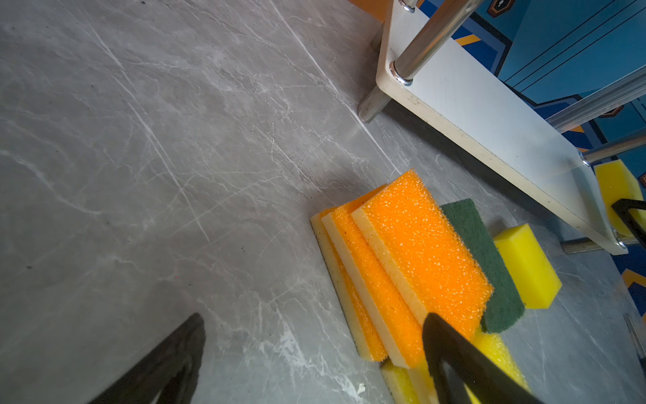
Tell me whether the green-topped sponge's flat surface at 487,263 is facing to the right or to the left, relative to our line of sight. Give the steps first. Normal (right, down, forward): x=0.43, y=-0.36, z=-0.83
Result: Right.
